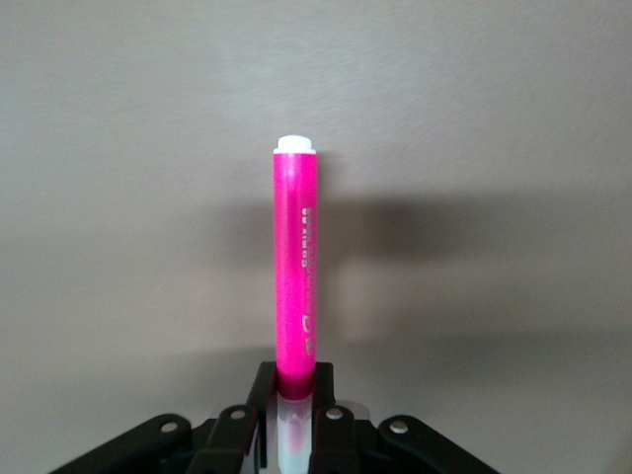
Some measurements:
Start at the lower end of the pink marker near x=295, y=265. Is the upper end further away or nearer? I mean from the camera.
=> nearer
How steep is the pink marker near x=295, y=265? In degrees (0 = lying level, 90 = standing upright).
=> 5 deg
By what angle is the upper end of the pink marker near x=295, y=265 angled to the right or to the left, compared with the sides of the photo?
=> to the right by 1 deg
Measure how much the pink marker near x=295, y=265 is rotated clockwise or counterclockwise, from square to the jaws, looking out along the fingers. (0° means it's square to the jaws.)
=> clockwise by 2 deg
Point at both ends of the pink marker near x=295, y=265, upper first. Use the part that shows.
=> x=297, y=135 and x=294, y=399
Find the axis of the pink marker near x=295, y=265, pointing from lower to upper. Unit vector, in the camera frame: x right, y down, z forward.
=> [0.02, -0.99, -0.15]
